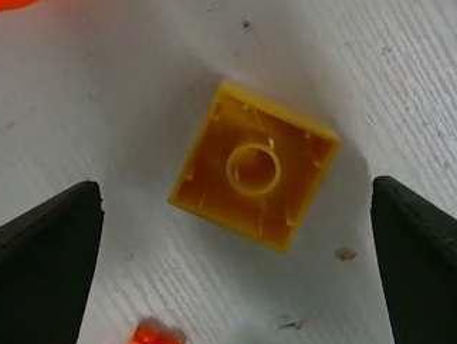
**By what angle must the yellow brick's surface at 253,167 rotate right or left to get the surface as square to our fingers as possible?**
Turn it 3° left.

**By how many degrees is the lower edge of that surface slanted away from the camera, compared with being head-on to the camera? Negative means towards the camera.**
12

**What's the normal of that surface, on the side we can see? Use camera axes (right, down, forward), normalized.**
x=-0.02, y=0.22, z=-0.98

